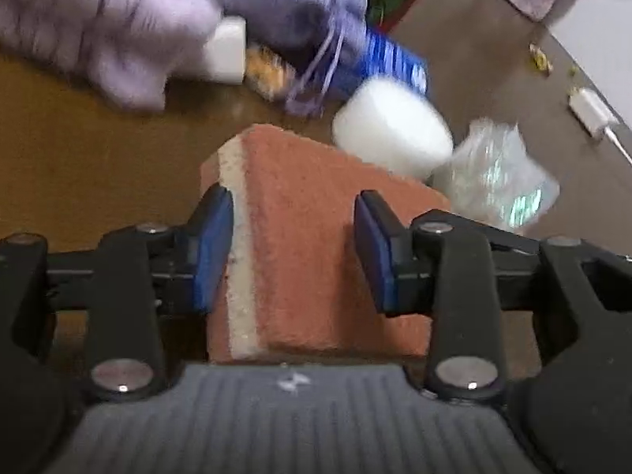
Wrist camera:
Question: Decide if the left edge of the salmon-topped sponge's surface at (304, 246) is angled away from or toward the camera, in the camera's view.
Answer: Toward the camera.

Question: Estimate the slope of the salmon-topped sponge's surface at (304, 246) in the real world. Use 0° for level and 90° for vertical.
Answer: 2°.

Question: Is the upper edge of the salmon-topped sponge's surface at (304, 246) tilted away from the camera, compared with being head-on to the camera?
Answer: Yes.

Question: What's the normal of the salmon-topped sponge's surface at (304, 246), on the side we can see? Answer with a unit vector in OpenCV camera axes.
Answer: [0.57, -0.56, -0.60]

